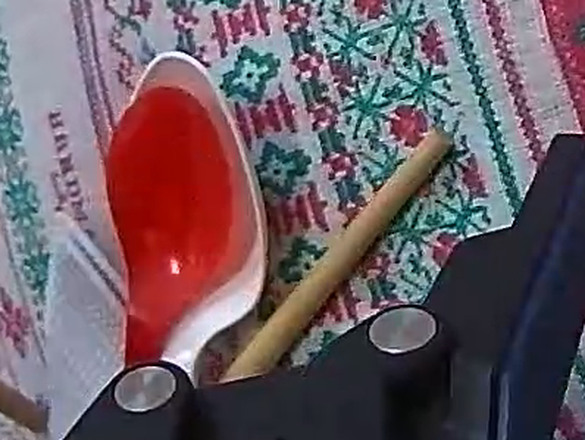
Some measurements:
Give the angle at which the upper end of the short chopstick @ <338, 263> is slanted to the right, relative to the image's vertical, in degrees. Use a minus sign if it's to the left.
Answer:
40
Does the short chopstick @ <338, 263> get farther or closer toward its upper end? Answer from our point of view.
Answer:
Closer.
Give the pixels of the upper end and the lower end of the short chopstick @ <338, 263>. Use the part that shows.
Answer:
<446, 136> and <235, 390>
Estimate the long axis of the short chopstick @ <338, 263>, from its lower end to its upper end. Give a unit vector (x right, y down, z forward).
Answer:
(0.51, -0.63, -0.58)
